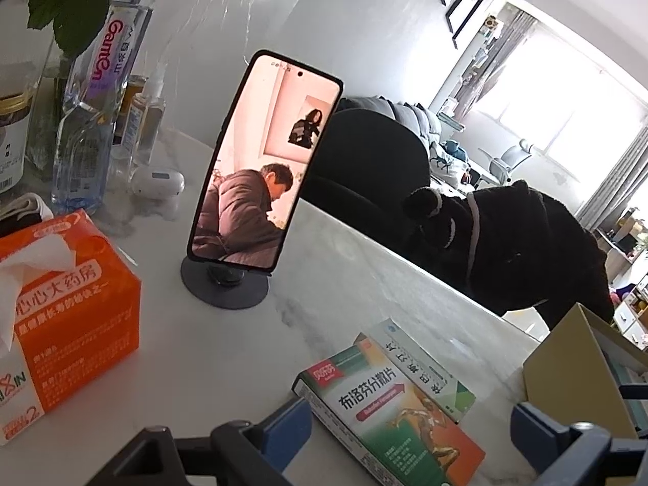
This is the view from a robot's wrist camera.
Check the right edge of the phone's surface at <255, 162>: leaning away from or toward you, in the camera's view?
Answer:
Away from me
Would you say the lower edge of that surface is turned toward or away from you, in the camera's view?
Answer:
Away from me
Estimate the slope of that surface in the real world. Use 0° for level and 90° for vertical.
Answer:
74 degrees
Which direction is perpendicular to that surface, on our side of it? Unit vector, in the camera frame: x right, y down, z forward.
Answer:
[0.36, 0.33, -0.87]
